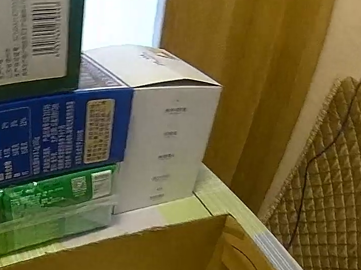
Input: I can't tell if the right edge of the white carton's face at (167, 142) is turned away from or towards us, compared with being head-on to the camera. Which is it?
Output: away
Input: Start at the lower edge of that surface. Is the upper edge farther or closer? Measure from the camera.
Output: closer
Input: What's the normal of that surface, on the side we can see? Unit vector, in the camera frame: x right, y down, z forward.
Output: [0.58, 0.49, -0.65]
